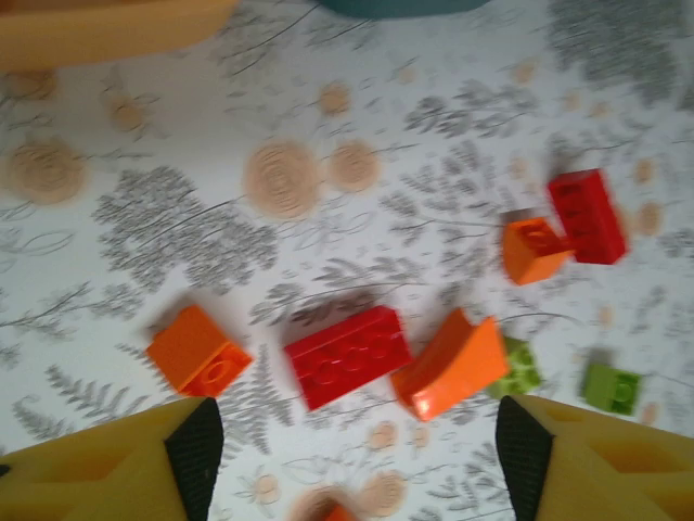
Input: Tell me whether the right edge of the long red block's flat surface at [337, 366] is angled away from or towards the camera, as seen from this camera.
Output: Away
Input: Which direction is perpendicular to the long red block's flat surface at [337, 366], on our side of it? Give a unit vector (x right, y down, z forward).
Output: [0.38, 0.07, -0.92]
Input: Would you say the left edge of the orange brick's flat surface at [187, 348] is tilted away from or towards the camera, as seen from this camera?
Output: Away
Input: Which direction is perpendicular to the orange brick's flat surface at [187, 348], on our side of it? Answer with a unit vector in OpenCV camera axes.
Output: [-0.23, -0.47, -0.85]
